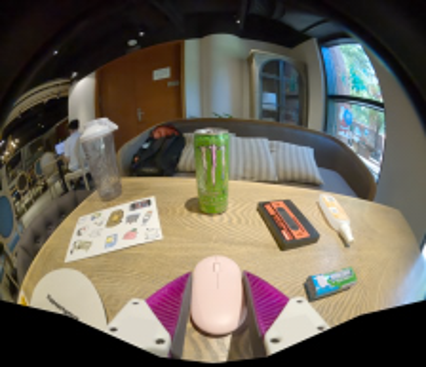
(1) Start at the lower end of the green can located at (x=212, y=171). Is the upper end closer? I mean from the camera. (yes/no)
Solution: yes
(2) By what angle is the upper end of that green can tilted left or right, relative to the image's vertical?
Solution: left by 2°
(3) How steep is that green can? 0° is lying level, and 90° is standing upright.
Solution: 89°
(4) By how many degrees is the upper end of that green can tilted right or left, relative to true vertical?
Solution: 0°
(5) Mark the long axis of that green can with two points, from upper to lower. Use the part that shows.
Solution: (x=211, y=128) and (x=213, y=213)
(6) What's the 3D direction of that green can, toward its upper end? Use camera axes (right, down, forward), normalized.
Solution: [-0.02, -0.90, -0.44]
